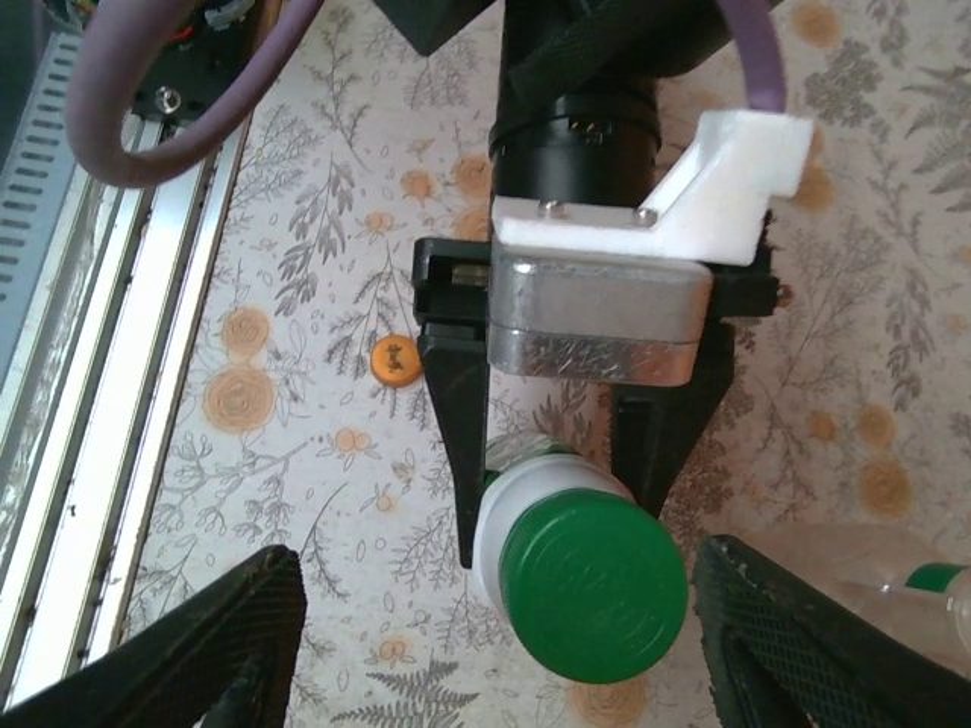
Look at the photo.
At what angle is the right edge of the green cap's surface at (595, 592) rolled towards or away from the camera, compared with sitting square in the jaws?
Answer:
2° away.
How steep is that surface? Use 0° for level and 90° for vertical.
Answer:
12°.
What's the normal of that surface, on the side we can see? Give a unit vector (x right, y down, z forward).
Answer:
[0.02, -0.06, -1.00]
